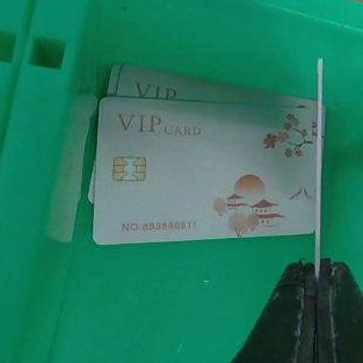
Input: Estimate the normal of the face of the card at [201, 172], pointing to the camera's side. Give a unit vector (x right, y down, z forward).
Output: x=0.13, y=-0.05, z=-0.99
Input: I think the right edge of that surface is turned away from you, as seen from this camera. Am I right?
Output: Yes
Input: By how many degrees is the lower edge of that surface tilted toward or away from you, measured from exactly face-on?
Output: 4° toward me
